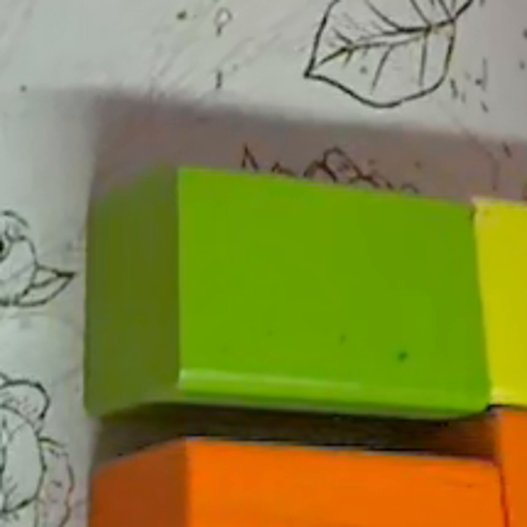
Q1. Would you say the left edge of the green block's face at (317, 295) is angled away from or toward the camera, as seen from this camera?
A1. Toward.

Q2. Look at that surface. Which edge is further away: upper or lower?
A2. Upper.

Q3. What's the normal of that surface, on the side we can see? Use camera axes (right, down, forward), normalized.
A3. x=0.54, y=-0.17, z=-0.82

